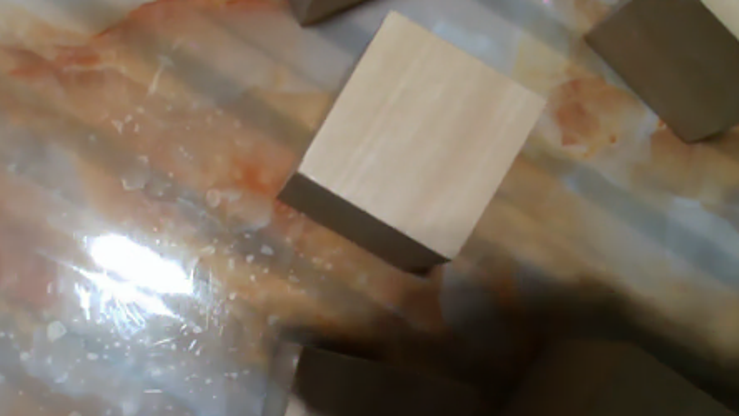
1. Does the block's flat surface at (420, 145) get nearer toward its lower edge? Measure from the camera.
Yes.
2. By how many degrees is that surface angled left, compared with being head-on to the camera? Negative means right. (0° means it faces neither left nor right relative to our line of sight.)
-16
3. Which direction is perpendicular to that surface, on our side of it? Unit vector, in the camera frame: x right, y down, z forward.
(0.22, -0.13, -0.97)
